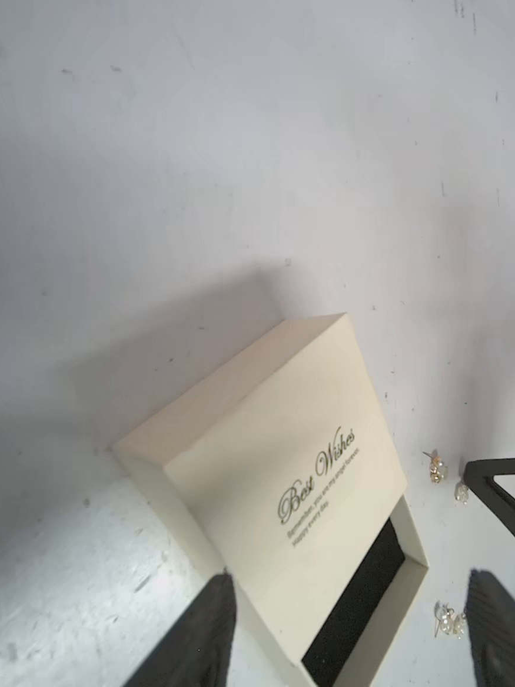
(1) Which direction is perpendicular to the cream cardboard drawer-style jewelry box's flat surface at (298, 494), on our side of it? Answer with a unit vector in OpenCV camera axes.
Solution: (0.61, -0.01, -0.79)
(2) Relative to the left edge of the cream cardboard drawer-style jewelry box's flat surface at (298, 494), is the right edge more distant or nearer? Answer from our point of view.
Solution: more distant
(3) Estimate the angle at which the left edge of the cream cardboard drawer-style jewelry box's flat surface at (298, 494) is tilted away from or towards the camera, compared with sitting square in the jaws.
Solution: towards the camera by 47 deg
